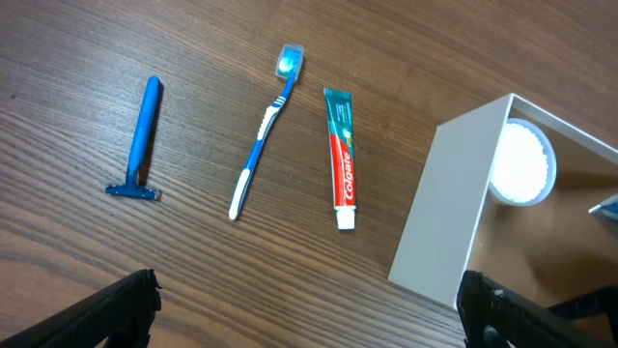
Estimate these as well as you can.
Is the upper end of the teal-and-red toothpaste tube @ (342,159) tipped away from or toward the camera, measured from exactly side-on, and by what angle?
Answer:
14° away.
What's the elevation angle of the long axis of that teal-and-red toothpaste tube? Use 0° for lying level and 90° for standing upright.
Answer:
3°.
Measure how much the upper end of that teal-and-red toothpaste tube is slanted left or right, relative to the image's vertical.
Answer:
3° left.
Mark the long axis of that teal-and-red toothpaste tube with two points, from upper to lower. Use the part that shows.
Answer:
(338,87) and (347,229)
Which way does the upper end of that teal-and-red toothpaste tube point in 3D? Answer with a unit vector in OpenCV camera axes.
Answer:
[-0.04, -0.98, 0.18]
